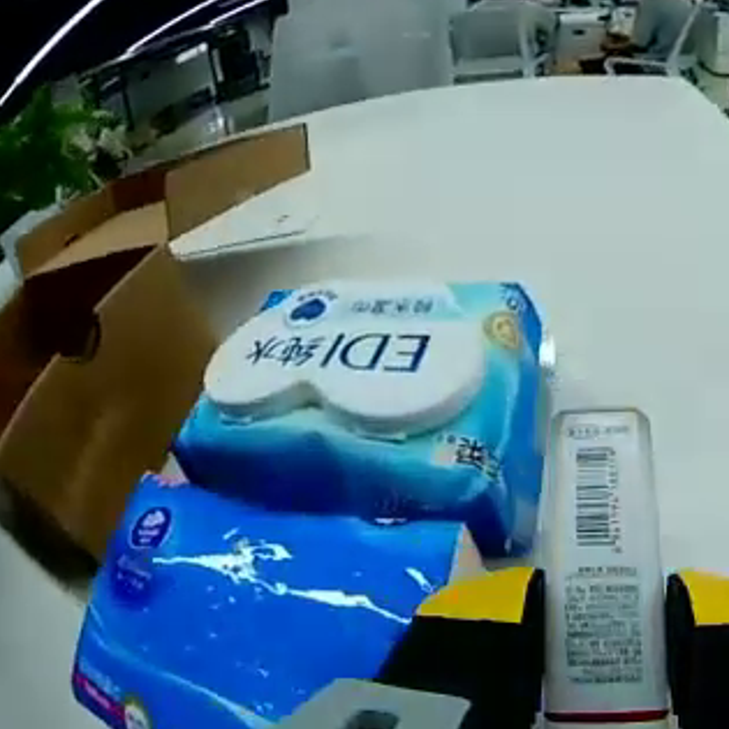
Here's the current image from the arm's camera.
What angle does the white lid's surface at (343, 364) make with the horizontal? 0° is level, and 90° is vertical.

1 degree

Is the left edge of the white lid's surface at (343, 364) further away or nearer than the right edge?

further away

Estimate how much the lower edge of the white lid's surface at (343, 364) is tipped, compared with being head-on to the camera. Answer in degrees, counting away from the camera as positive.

-49

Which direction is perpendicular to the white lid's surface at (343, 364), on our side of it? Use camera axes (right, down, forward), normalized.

x=-0.31, y=-0.71, z=-0.63

